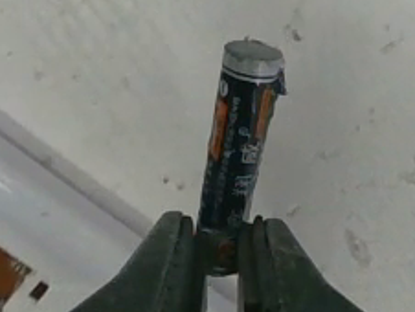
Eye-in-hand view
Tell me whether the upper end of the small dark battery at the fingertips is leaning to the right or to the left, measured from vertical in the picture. right
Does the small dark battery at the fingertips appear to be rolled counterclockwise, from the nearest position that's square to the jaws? no
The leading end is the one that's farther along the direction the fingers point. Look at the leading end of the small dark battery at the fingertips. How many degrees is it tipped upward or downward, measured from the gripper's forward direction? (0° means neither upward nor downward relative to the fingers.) up by 65 degrees
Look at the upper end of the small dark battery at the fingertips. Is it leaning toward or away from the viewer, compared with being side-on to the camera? toward
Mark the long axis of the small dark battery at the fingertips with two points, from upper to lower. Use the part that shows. (260, 42) and (207, 273)
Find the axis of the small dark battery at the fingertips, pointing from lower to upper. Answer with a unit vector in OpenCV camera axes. x=0.19, y=-0.87, z=-0.45
